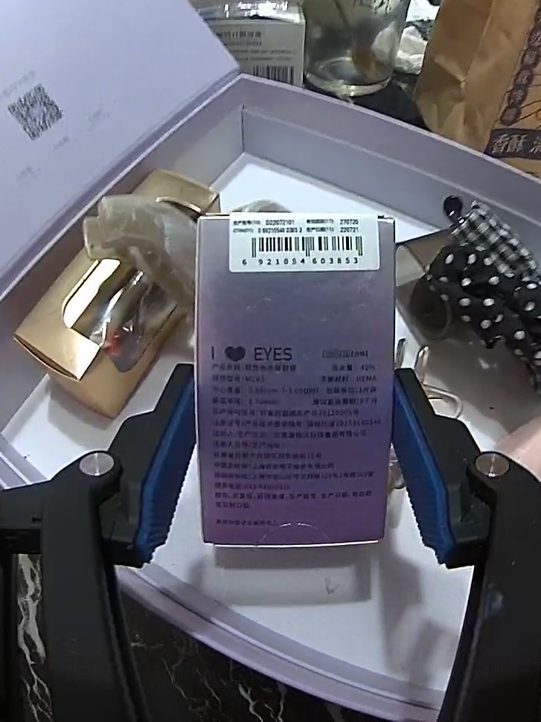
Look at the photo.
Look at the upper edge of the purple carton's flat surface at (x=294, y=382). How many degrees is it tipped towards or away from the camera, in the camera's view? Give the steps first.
Normal (right, down, forward): (0.01, 0.09, -1.00)
Result: towards by 8 degrees

